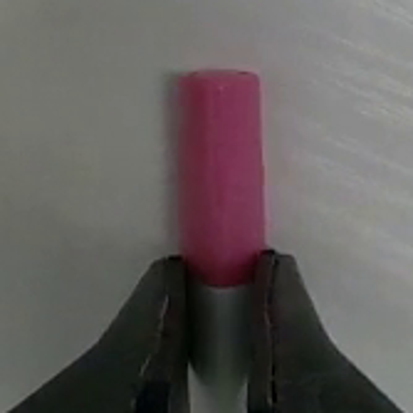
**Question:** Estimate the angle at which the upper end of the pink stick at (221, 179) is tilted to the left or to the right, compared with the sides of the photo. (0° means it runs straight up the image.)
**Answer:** Left by 2°

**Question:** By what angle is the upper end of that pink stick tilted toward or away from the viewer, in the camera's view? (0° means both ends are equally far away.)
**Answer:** Toward by 8°

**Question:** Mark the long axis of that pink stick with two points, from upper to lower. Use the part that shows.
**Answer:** (218, 72) and (225, 285)

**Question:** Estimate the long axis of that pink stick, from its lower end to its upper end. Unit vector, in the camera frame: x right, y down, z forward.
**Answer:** (-0.03, -0.99, -0.17)

